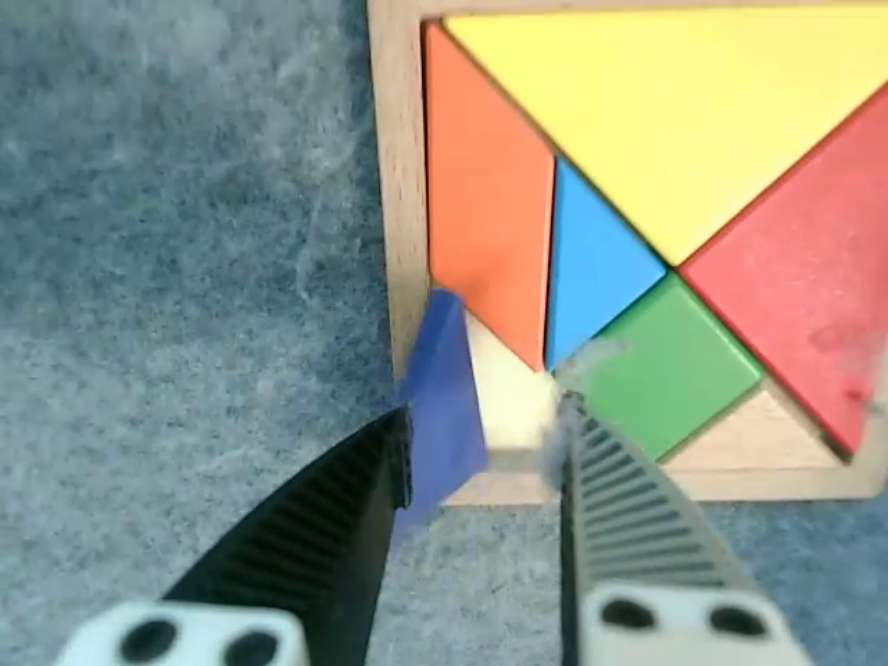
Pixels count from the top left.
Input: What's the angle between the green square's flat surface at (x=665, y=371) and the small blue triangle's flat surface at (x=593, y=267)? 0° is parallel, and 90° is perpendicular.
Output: 2°
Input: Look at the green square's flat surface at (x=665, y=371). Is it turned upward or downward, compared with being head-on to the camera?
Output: down
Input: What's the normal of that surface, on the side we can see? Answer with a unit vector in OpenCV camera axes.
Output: (-0.05, 0.41, -0.91)
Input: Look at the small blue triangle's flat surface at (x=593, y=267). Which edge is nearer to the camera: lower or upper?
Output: upper
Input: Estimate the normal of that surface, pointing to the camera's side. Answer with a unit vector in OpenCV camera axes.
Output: (-0.08, 0.38, -0.92)
